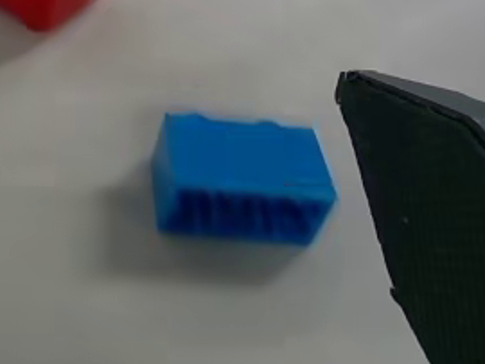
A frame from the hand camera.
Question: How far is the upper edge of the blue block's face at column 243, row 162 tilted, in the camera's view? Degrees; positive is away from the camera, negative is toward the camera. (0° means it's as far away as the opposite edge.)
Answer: 42

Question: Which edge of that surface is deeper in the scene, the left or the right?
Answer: The right edge.

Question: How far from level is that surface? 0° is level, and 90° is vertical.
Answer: 2°.

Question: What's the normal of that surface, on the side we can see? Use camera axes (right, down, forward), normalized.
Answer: [0.24, -0.62, -0.74]

